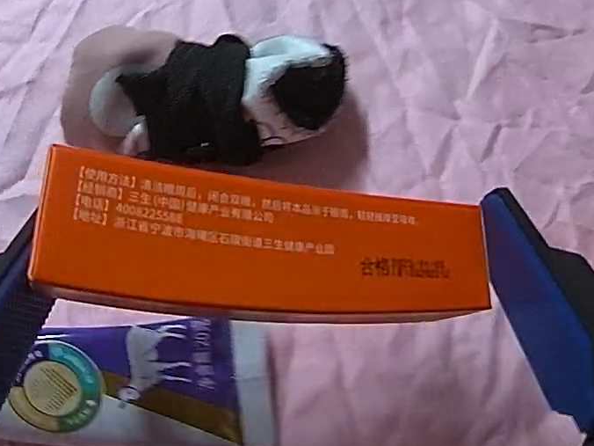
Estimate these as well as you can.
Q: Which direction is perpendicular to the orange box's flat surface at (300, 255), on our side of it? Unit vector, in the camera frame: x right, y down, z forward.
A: (0.38, -0.21, -0.90)
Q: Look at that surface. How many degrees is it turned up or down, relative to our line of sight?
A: 10° up
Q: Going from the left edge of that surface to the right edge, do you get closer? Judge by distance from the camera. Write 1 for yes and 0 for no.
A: 0
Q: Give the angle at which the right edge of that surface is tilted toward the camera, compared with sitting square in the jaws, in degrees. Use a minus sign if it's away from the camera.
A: -19
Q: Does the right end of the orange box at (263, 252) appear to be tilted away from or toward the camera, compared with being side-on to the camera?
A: away from the camera
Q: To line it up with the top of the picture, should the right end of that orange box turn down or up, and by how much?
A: turn it 6° up
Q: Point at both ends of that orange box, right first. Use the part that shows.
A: (493, 262) and (36, 217)
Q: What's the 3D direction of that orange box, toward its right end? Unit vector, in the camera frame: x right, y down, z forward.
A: (0.93, 0.10, 0.35)
